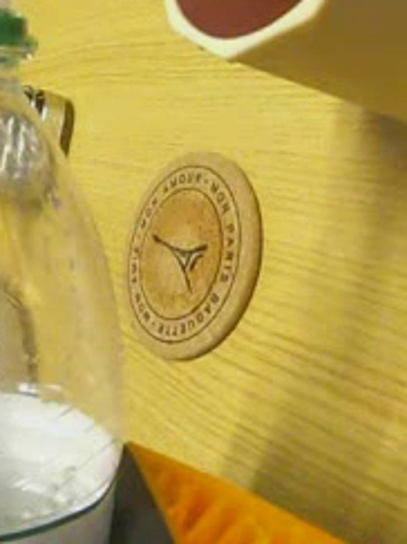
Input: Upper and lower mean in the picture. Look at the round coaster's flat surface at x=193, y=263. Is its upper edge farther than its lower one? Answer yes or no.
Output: yes
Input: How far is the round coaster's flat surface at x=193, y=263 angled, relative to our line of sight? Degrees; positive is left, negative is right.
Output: 50
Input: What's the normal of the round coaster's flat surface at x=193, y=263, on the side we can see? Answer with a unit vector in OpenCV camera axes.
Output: [-0.74, -0.17, -0.65]
